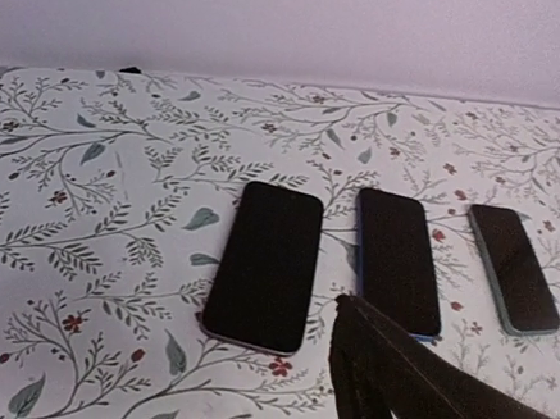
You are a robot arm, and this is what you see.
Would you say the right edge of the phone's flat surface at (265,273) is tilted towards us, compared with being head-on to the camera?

No

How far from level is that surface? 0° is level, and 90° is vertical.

2°

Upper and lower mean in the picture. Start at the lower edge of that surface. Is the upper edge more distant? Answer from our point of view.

Yes

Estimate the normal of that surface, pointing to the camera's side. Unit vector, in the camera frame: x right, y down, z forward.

[0.26, -0.62, -0.74]

